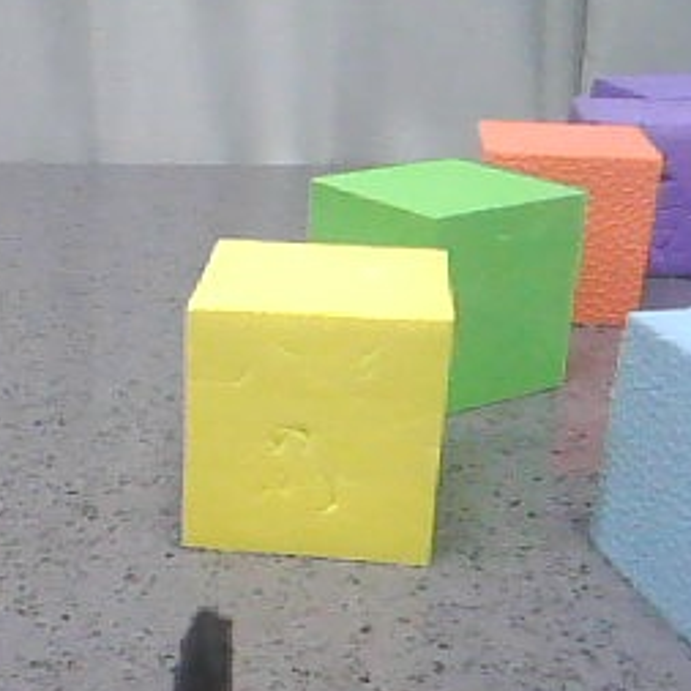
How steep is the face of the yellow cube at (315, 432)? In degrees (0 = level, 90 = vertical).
90 degrees
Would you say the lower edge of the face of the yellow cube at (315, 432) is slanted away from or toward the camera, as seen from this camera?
Away
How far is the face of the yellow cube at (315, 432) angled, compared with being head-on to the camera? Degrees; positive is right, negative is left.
-4
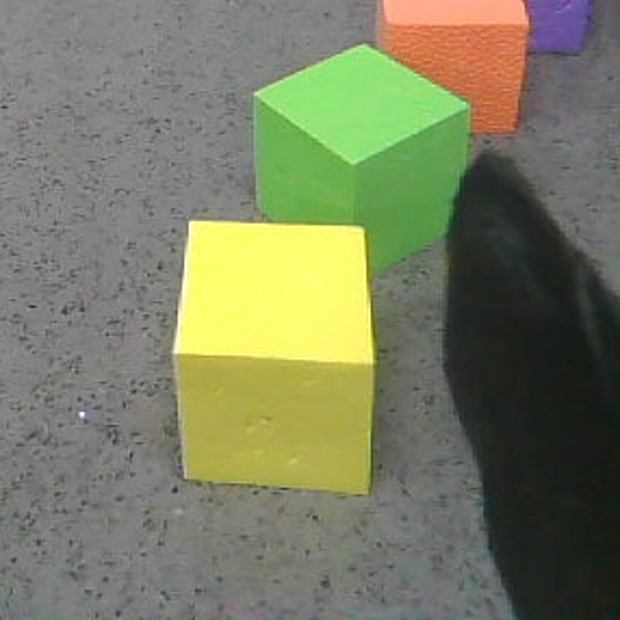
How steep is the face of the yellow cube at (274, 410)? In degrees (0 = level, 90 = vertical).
90 degrees
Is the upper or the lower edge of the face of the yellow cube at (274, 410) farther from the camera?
Lower
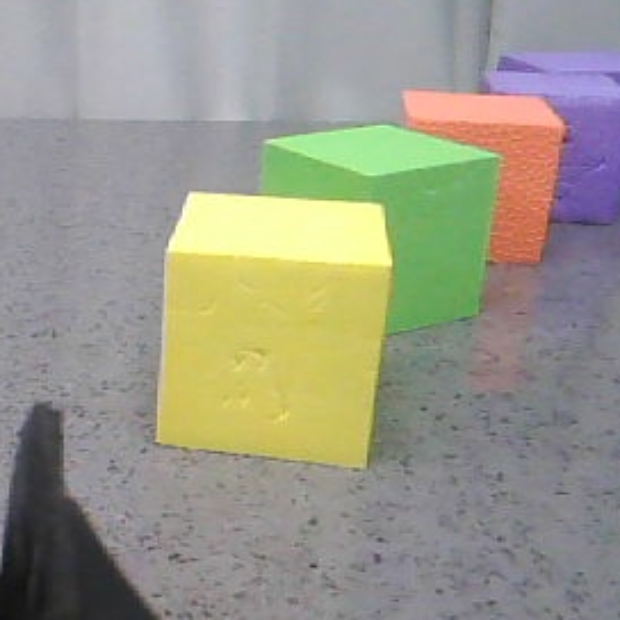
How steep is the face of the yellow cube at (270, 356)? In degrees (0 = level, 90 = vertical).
90 degrees
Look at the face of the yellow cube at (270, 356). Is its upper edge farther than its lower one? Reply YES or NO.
NO
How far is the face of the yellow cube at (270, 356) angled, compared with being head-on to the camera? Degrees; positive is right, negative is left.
-3
